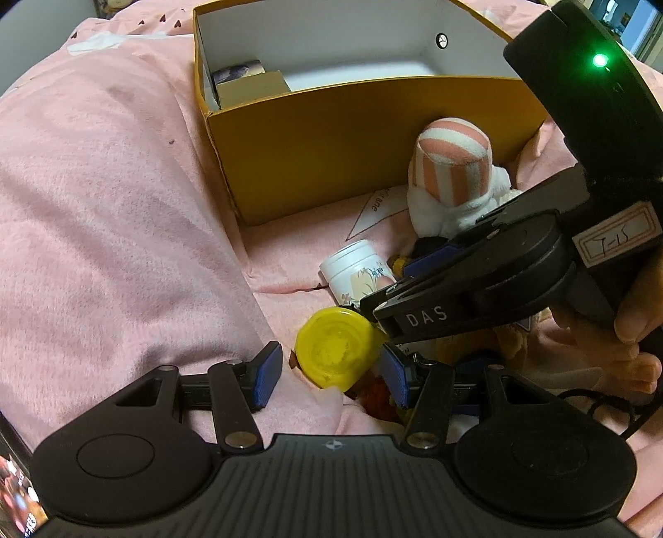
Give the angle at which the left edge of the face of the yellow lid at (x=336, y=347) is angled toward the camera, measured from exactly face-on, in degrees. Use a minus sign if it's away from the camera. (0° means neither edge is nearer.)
-6
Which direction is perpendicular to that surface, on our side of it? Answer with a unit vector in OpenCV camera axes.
x=-0.11, y=-0.10, z=-0.99
